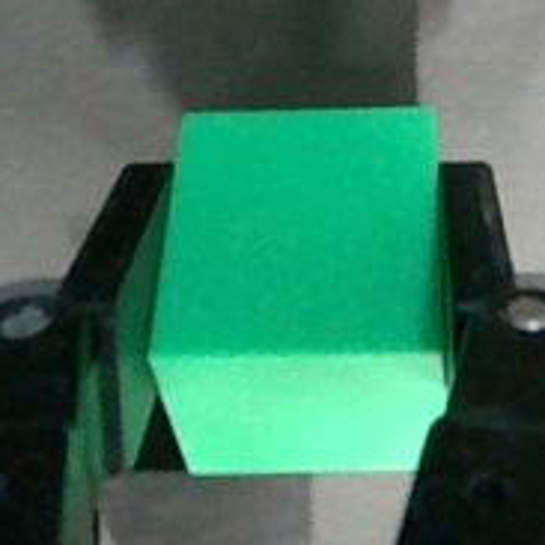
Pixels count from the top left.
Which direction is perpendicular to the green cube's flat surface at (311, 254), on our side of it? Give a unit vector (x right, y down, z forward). (-0.09, -0.47, -0.88)
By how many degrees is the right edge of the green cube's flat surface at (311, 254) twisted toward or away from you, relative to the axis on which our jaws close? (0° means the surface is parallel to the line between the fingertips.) 0°
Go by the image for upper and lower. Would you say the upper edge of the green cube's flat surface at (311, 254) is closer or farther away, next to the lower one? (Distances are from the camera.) Farther away
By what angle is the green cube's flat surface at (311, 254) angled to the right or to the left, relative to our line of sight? To the left by 4°
